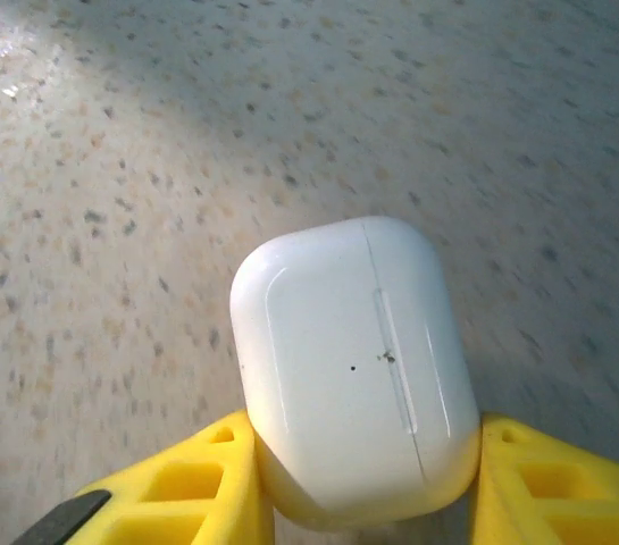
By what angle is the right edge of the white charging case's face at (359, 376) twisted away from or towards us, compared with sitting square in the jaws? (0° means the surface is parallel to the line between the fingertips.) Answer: Towards by 1 degree
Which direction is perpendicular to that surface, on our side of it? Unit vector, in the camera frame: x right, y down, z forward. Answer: (-0.15, -0.18, -0.97)
